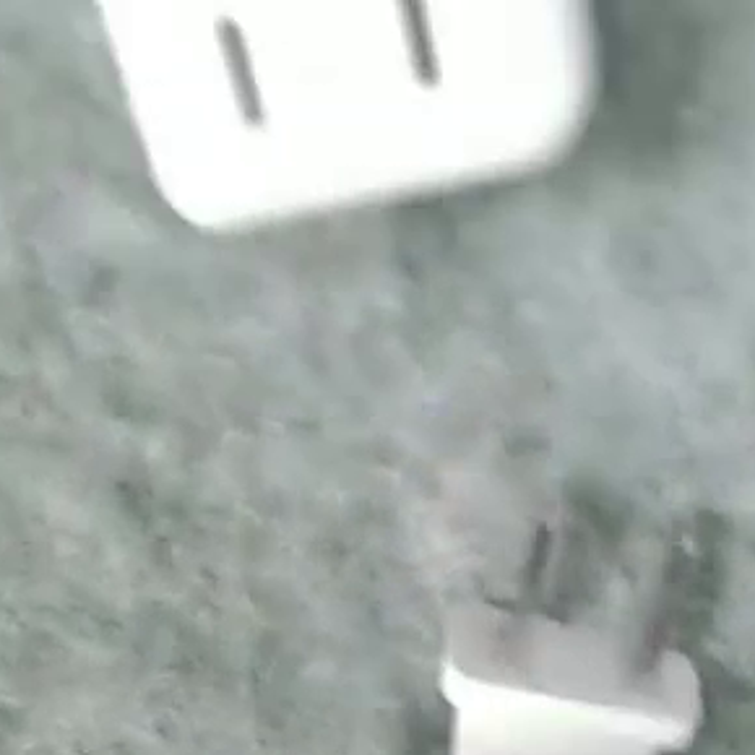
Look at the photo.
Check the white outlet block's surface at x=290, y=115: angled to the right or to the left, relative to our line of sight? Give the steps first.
Normal (right, down, forward): [-0.17, 0.30, -0.94]
Result: To the left
